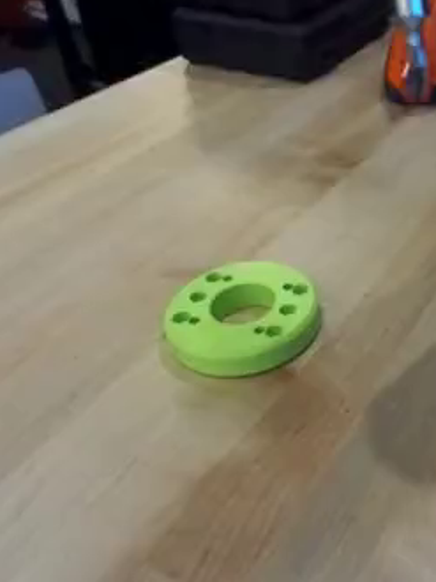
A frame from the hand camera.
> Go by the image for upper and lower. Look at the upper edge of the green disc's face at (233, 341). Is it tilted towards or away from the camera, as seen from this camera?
Away
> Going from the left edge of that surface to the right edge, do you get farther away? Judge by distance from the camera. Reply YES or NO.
NO
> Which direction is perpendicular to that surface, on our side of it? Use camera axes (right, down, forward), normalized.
x=-0.22, y=-0.76, z=-0.61
